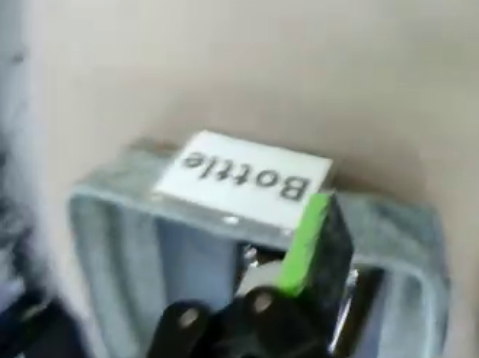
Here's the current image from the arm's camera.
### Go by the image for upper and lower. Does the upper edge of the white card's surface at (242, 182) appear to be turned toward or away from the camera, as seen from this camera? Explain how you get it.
Normal (right, down, forward): x=-0.11, y=-0.74, z=-0.66
Result: Away from the camera.

